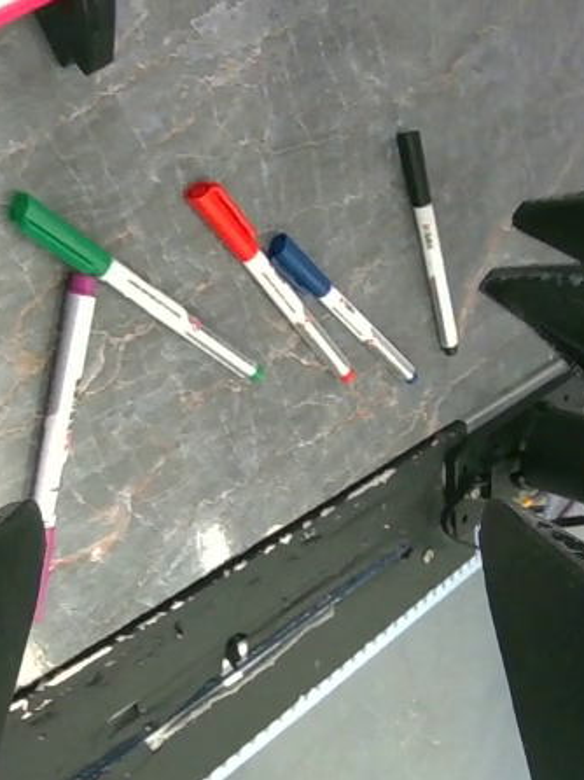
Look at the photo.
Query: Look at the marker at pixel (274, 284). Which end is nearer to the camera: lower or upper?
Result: upper
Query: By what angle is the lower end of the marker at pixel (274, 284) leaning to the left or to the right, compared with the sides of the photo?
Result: right by 37°
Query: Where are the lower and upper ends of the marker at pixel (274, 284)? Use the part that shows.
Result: (349, 382) and (196, 182)
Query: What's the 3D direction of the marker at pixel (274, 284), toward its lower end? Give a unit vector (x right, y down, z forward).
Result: [0.47, 0.53, 0.71]
